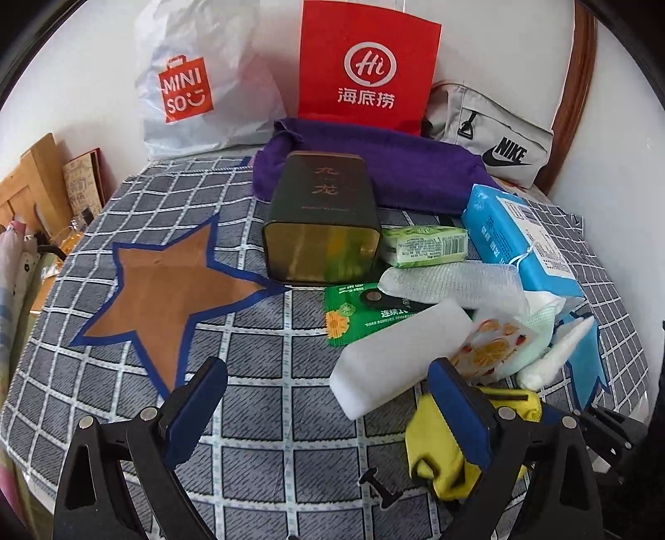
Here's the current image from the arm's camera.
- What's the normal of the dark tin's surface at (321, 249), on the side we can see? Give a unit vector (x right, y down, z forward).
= (-0.01, 0.74, -0.67)
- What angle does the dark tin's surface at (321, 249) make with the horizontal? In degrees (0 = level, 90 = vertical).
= 89 degrees
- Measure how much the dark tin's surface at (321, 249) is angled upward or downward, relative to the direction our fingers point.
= 37 degrees down
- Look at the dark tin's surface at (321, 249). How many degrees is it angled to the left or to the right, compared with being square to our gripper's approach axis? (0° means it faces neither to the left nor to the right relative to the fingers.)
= 1 degree left
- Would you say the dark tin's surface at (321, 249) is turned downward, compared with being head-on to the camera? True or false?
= true
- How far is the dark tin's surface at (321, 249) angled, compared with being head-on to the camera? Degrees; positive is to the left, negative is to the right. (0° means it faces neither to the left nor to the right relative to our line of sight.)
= 3
